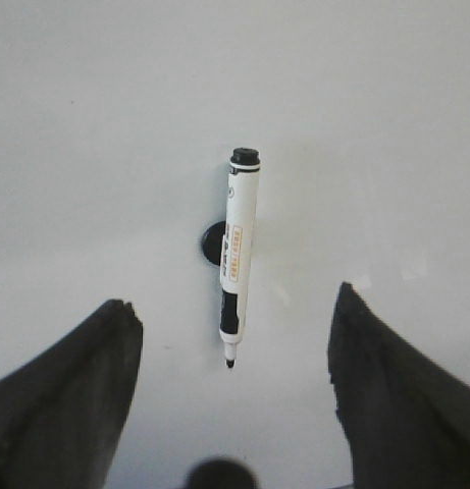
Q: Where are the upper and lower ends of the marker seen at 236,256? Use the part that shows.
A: 244,148 and 229,368
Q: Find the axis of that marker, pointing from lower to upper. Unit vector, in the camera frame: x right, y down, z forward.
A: (0.06, -0.89, -0.45)
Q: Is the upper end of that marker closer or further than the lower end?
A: closer
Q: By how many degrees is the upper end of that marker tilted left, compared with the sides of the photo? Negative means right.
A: -4
